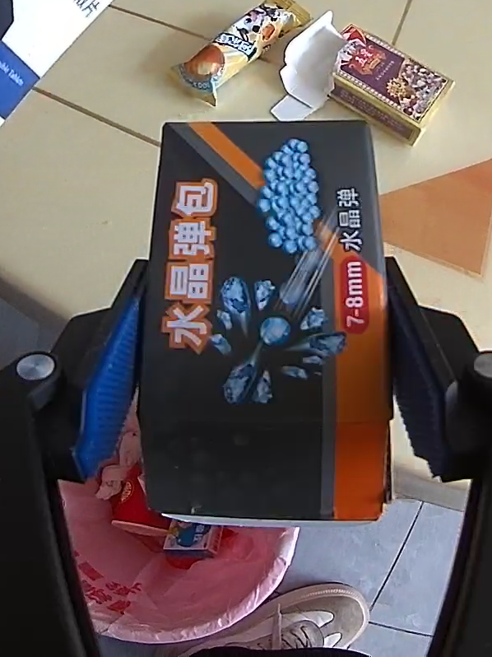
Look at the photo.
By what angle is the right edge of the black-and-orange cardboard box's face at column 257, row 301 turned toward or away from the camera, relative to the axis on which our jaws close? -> Toward by 3 deg
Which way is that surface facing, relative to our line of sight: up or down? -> Up
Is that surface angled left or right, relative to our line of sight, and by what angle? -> Left by 3 deg
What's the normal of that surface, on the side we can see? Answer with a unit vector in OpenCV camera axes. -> (-0.08, -0.17, -0.98)
